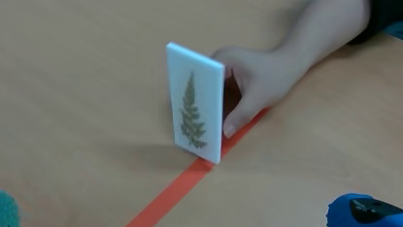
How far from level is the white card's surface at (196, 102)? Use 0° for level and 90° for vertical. 86 degrees
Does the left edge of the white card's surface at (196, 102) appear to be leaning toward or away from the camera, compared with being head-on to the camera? away
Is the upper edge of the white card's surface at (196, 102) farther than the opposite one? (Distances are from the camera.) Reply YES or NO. NO
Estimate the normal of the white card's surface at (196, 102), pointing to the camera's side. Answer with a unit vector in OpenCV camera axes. (-0.50, 0.54, -0.68)
